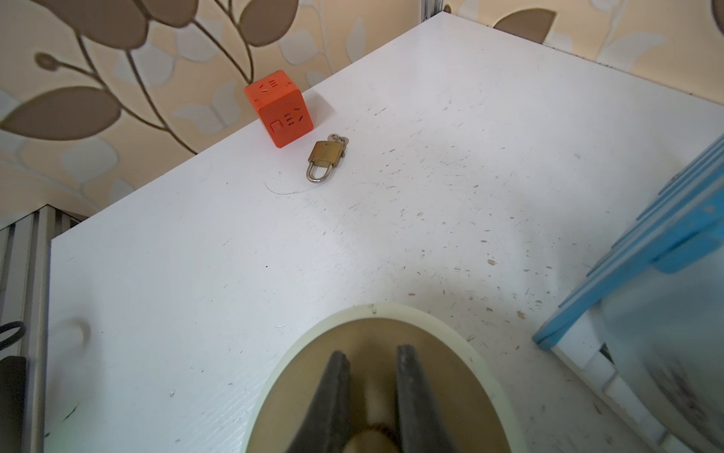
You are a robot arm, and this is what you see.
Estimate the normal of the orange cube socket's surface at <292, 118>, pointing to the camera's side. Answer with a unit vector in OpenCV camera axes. [0.54, 0.63, -0.56]
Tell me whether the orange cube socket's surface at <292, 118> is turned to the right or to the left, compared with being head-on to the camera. to the right
